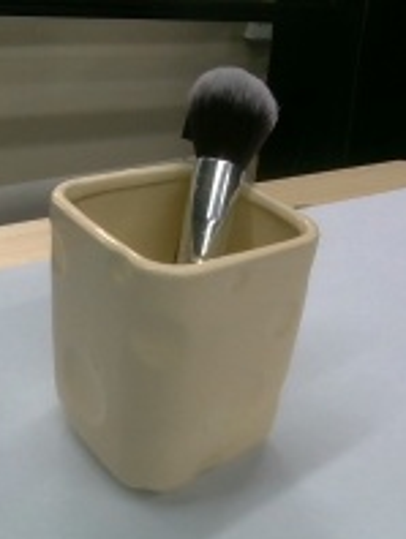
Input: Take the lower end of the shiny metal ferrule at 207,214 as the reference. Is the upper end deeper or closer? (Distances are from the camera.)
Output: deeper
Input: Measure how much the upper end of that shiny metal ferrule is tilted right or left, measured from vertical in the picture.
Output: right by 13 degrees
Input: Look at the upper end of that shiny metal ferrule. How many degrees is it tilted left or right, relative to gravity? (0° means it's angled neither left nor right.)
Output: right by 8 degrees
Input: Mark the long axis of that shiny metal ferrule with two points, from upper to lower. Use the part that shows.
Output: 220,159 and 195,267
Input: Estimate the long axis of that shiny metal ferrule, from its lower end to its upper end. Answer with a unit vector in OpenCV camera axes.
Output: [0.23, -0.97, 0.08]
